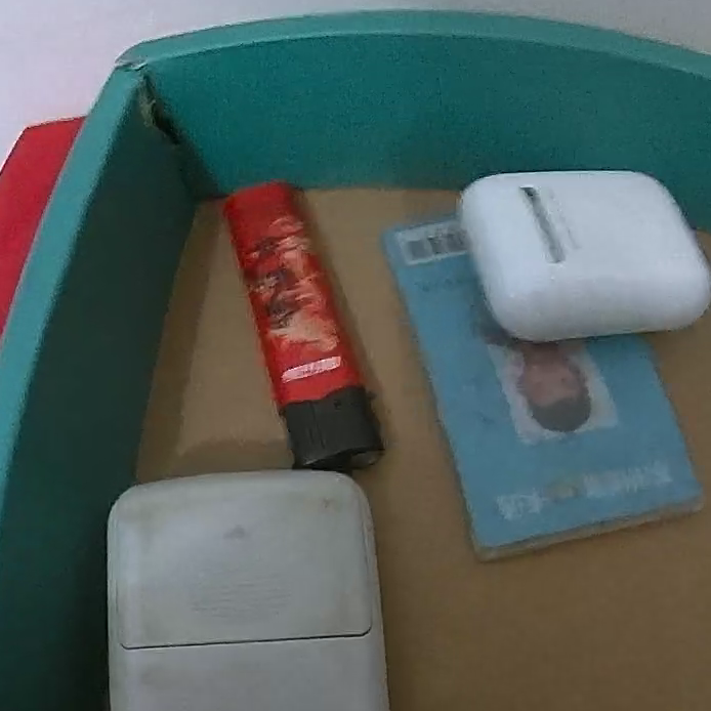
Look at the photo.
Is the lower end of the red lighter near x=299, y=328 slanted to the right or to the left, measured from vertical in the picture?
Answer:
To the right.
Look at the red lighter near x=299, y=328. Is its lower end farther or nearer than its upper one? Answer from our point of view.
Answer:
Nearer.
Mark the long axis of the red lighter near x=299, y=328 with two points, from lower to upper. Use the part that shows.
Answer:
x=342, y=473 and x=252, y=185
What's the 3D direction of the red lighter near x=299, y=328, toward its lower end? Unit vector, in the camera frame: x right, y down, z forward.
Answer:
(0.27, 0.85, -0.45)
